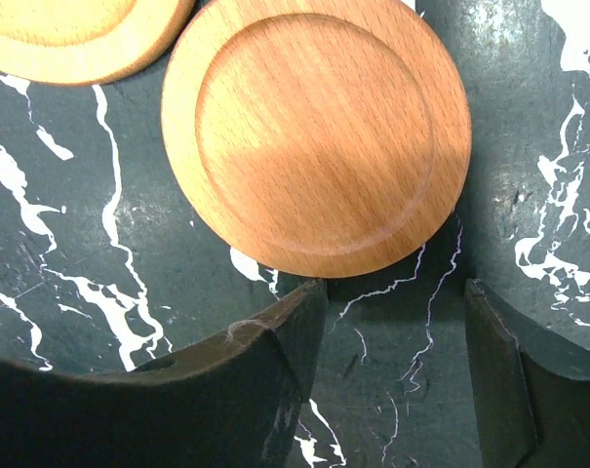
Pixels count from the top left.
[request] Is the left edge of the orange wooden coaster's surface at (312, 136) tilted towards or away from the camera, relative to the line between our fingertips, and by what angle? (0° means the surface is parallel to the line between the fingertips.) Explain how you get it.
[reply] Normal (right, down, forward): x=-0.26, y=0.42, z=-0.87
Line between the fingertips: x=0.97, y=-0.01, z=-0.26
Result: 2° away
